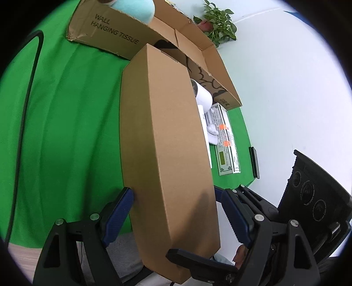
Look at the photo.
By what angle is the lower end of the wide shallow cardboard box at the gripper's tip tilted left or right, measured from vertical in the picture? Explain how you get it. Ends: lower (184, 283); upper (155, 43)
Result: 7° right
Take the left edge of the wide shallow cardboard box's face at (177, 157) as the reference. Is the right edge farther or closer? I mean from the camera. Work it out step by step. Normal (right, down, forward): x=0.68, y=-0.33, z=-0.66
Result: farther
